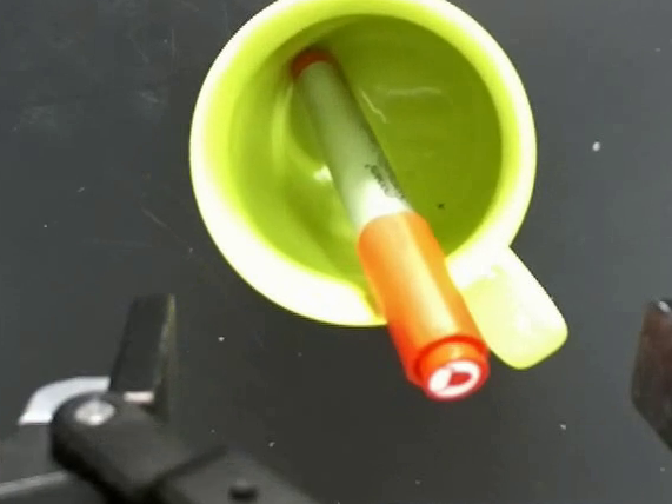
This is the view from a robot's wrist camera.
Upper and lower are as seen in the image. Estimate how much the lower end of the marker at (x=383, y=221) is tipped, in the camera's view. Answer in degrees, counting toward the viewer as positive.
50
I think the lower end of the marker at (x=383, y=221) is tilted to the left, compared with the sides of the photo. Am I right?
No.
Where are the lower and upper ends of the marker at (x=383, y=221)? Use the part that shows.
(x=461, y=397) and (x=308, y=49)
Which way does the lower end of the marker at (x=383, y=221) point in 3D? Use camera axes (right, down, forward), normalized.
(0.23, 0.65, -0.72)
